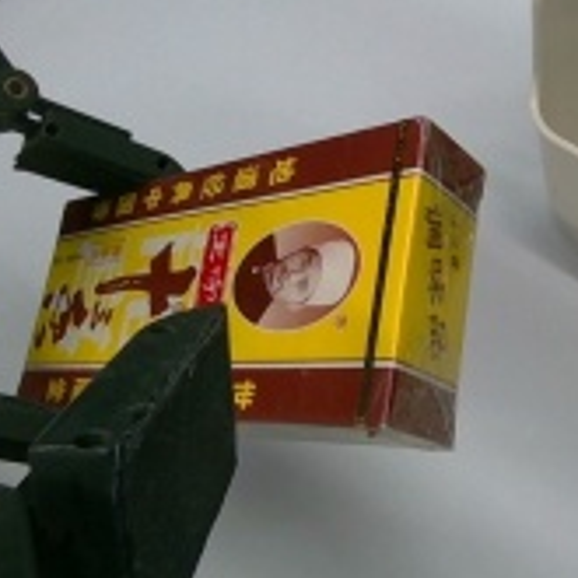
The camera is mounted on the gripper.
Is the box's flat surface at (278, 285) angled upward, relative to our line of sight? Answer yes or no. Yes.
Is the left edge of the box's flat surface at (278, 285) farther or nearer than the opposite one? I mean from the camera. Farther.
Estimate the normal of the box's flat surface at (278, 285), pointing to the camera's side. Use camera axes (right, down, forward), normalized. x=-0.68, y=-0.30, z=-0.67
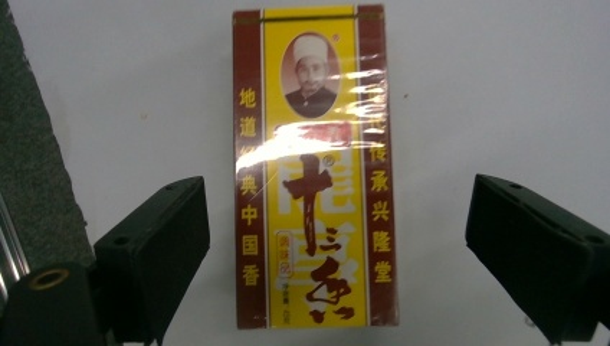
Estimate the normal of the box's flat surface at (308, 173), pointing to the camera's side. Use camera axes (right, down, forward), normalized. x=-0.03, y=-0.07, z=-1.00
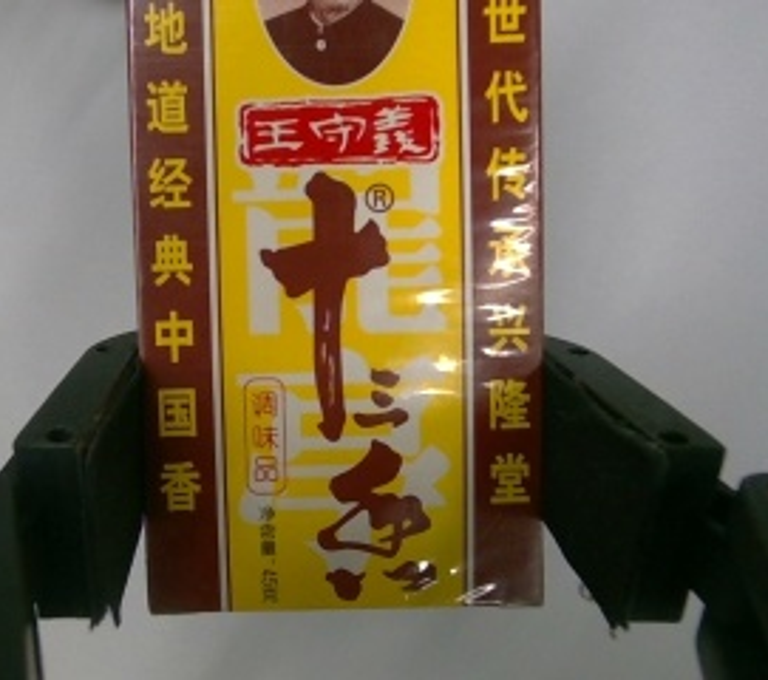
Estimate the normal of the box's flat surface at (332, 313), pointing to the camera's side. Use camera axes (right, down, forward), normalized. x=0.16, y=0.07, z=-0.98
